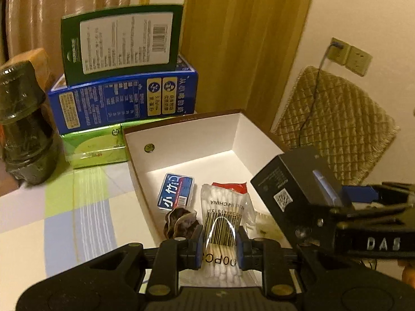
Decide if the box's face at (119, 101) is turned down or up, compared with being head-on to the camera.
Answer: down
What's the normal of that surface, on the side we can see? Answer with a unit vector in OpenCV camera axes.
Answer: x=0.32, y=0.65, z=-0.69
